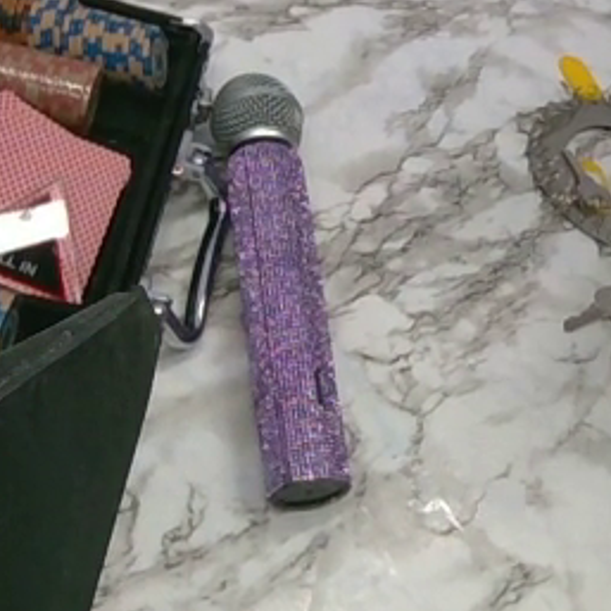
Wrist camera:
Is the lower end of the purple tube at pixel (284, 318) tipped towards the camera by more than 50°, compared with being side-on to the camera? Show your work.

Ends: lower (310, 503); upper (260, 139)
Axis, upper to lower (right, down, forward): (0.14, 0.86, -0.49)
Result: no

